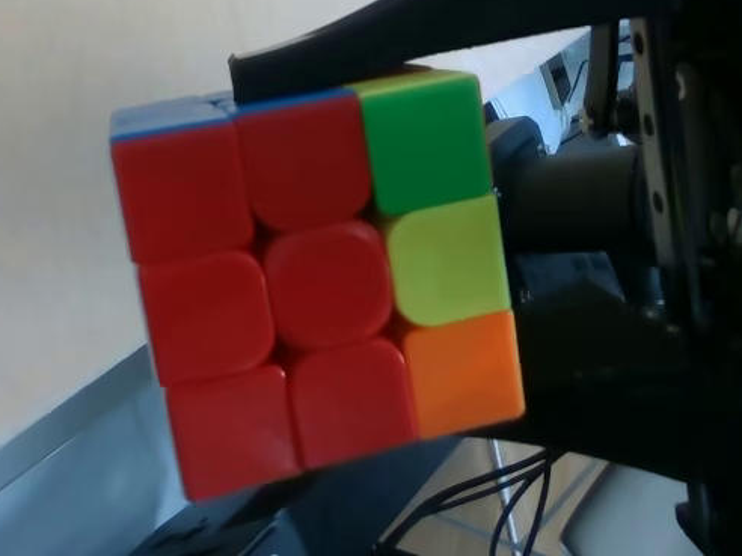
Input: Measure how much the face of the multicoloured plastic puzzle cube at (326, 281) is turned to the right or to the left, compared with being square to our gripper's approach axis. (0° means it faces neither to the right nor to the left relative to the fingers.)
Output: to the right by 7°
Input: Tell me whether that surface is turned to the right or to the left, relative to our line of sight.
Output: to the right
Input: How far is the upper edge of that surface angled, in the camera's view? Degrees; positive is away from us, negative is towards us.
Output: -14
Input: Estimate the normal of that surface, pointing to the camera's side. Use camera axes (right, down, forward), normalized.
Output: x=0.20, y=0.24, z=-0.95
